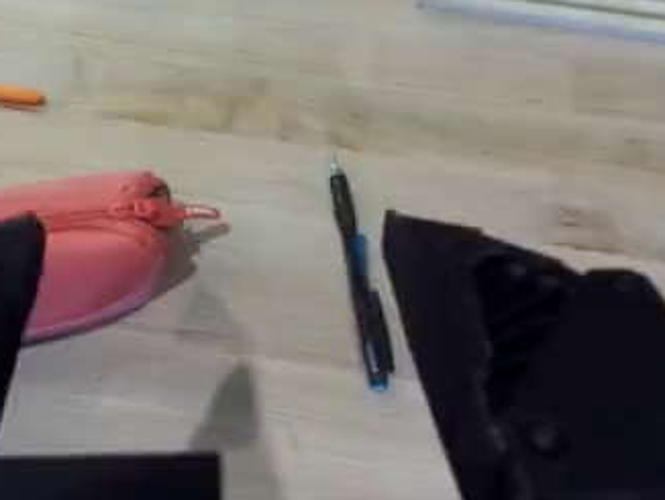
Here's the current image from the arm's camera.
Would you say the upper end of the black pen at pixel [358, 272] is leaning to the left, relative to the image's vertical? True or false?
True
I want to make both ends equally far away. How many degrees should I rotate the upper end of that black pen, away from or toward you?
Turn it toward me by 15 degrees
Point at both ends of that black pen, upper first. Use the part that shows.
[332, 160] and [385, 389]
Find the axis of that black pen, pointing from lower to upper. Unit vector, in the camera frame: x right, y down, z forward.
(-0.20, -0.94, 0.29)
